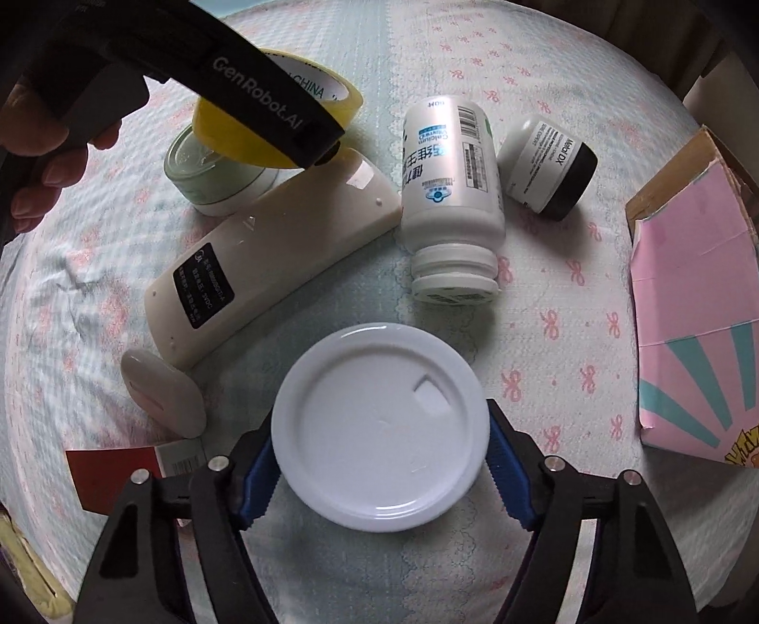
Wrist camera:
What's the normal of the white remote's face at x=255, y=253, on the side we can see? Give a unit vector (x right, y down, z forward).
x=0.02, y=-0.18, z=-0.98
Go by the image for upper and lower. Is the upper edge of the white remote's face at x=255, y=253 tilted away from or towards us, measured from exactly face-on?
away
